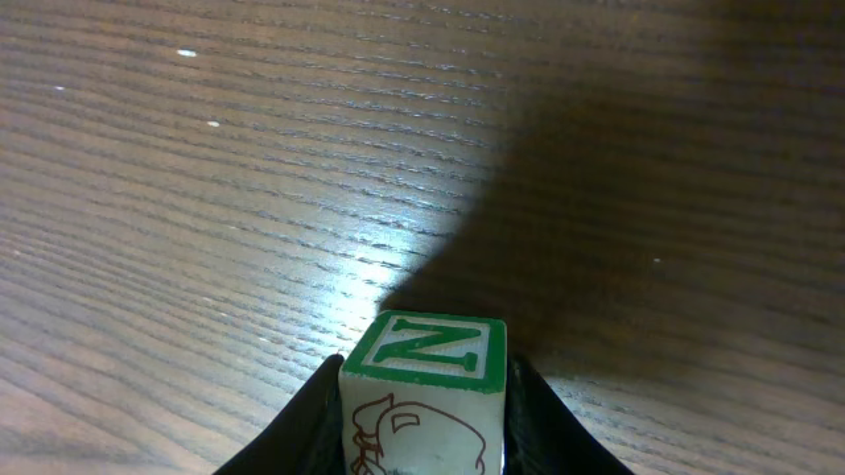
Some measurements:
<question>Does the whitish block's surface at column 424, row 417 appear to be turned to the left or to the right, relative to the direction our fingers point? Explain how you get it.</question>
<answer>Normal (right, down, forward): (-0.20, 0.21, -0.96)
Fingers: (0.00, -0.42, 0.91)
Result: left</answer>
